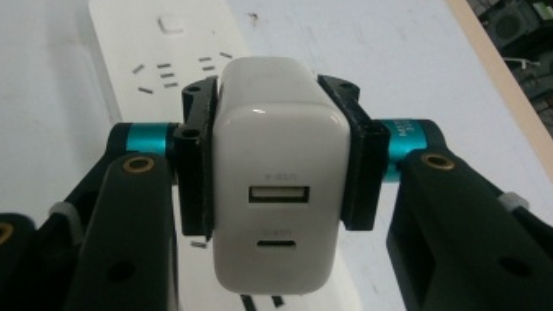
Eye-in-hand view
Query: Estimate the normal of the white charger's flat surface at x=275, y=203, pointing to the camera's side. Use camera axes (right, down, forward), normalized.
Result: x=0.09, y=0.40, z=-0.91
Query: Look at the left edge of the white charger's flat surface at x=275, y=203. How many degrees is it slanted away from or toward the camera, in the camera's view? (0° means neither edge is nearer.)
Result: Toward by 6 deg.
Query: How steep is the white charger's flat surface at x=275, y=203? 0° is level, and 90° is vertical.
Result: 48 deg.
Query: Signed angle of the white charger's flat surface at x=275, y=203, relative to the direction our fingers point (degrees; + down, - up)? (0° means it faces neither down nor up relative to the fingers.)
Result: 2
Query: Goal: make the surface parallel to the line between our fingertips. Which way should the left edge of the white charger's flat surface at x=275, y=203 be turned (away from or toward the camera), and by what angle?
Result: Turn it toward the camera by 1 deg.
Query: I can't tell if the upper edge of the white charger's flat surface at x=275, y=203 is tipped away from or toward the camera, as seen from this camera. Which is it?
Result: Toward.
